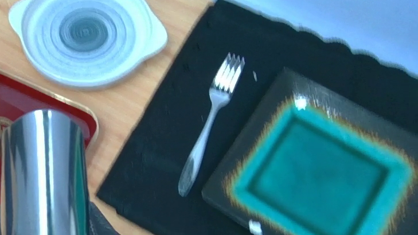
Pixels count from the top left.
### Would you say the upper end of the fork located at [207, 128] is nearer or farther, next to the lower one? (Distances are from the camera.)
Farther

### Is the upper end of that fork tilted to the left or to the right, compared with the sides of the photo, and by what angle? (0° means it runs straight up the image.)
Right by 21 degrees

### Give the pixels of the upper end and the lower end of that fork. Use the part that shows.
[235, 54] and [180, 196]

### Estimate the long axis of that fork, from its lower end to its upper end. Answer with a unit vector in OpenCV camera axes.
(0.28, -0.82, 0.49)

